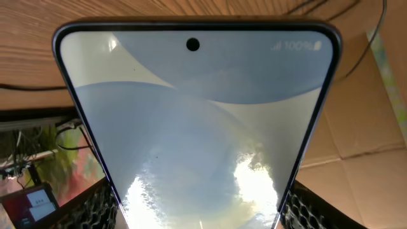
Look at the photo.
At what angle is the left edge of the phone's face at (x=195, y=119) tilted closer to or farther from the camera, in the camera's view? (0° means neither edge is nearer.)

farther from the camera by 4 degrees

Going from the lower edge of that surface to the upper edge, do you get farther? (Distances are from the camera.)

no

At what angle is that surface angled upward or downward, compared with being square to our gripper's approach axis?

downward by 6 degrees

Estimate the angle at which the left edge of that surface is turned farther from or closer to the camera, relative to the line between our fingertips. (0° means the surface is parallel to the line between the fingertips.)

farther from the camera by 1 degree

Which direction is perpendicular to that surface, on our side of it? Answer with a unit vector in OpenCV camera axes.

x=-0.03, y=0.53, z=-0.85

